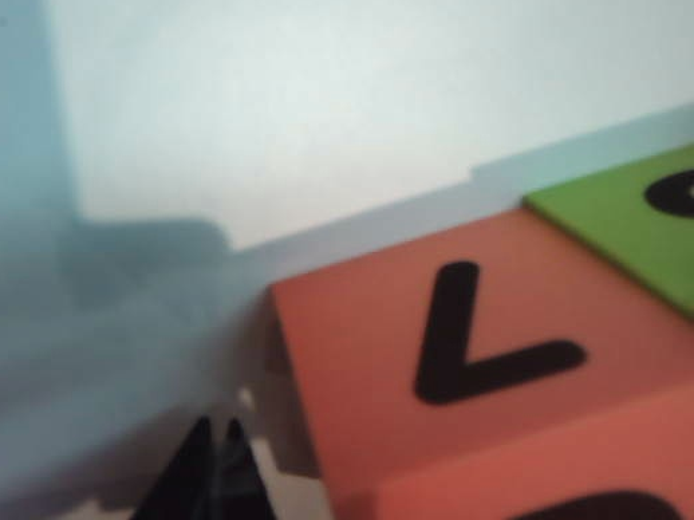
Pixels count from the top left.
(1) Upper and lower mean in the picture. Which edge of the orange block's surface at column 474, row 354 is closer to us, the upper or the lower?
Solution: lower
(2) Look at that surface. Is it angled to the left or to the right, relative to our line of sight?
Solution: left
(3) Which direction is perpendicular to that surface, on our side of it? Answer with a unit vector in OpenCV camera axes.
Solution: x=-0.22, y=-0.86, z=-0.45
